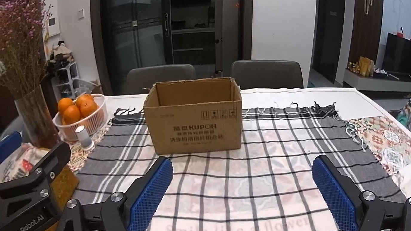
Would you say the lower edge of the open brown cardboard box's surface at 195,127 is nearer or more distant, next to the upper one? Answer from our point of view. more distant
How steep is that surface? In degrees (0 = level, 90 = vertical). 88 degrees
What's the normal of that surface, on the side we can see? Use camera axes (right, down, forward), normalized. (0.01, 0.55, -0.84)
